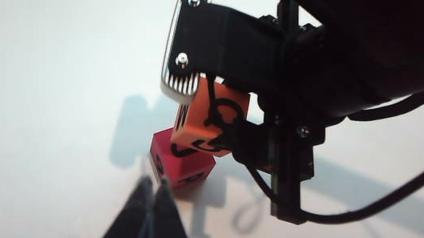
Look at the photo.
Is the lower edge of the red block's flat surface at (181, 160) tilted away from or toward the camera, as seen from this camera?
toward the camera
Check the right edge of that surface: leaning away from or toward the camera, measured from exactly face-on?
away from the camera
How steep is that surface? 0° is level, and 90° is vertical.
4 degrees
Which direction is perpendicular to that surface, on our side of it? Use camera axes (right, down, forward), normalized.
x=0.26, y=-0.38, z=-0.89
